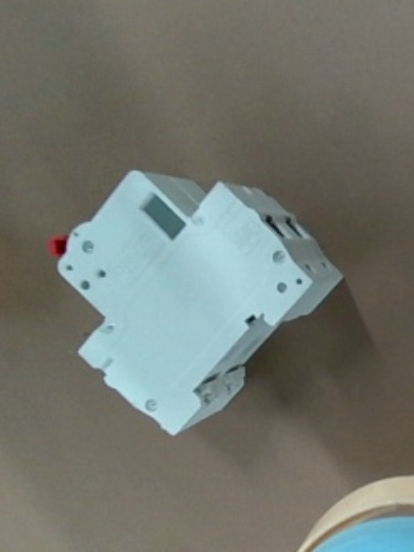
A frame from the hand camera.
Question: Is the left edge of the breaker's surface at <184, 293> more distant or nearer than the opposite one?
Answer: more distant

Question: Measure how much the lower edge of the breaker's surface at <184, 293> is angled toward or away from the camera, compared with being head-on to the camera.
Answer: away by 5 degrees

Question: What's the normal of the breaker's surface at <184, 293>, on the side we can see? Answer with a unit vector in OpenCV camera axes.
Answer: (-0.45, 0.05, -0.89)

